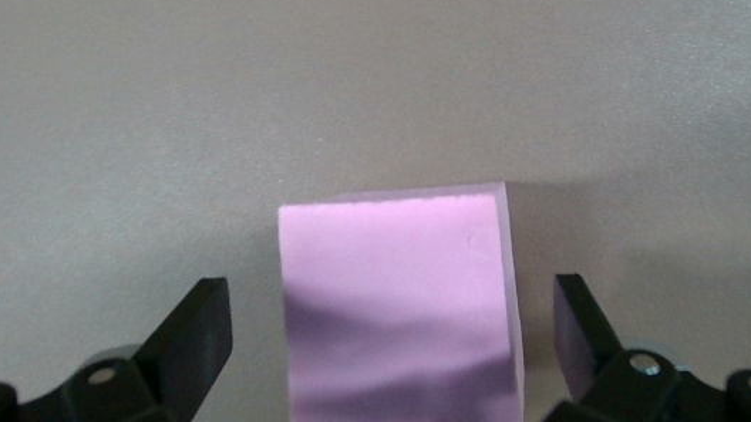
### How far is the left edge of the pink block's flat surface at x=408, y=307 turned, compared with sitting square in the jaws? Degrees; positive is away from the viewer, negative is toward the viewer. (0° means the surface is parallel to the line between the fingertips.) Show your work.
Normal (right, down, forward): [-0.25, 0.08, -0.96]
Line between the fingertips: [1.00, 0.00, -0.09]
Result: 9

